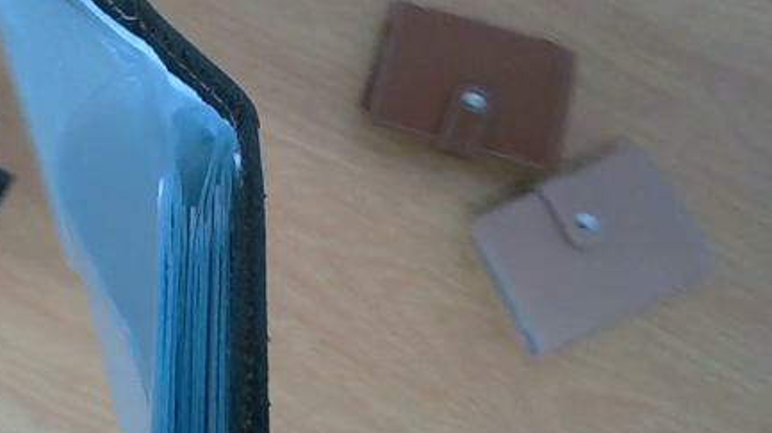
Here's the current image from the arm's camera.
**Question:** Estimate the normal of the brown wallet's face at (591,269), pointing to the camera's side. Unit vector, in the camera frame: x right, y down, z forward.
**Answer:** (0.24, -0.23, -0.94)

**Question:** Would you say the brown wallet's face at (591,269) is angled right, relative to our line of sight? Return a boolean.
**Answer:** True

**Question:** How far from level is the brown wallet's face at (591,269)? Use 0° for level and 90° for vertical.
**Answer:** 1 degree

